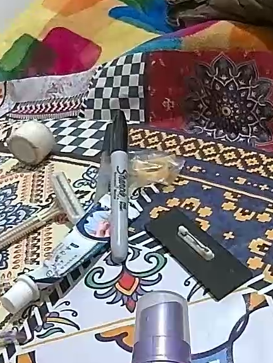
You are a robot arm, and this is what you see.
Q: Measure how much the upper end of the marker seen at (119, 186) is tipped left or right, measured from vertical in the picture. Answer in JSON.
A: {"direction": "none", "degrees": 0}
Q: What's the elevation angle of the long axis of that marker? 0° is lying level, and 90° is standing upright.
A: 16°
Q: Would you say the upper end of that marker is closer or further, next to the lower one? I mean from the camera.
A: further
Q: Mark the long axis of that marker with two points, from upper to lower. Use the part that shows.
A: (119, 109) and (119, 263)
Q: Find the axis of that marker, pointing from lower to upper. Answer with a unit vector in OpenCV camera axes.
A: (-0.03, -0.78, 0.62)
